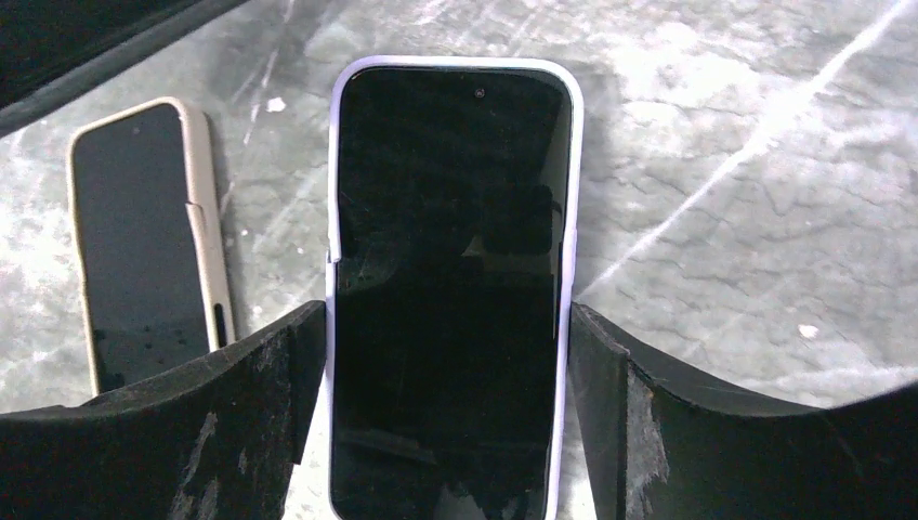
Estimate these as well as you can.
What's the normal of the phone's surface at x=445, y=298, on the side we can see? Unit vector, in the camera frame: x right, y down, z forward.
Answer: [-0.07, 0.10, -0.99]
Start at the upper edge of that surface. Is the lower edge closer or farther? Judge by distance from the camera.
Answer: Farther
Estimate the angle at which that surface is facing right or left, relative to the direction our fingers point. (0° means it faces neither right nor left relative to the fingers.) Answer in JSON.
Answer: {"direction": "left", "degrees": 4}
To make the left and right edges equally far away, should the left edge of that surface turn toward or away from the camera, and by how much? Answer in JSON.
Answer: {"turn": "toward", "degrees": 6}
